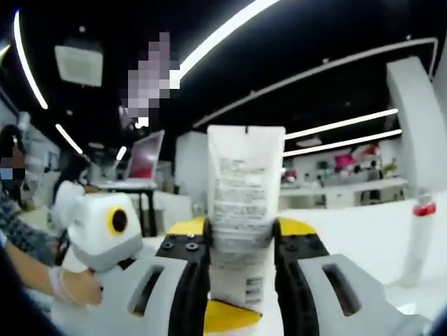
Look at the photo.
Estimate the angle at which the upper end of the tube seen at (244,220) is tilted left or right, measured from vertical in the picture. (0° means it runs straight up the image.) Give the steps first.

Ends: upper (248,125); lower (239,311)
Result: 3 degrees right

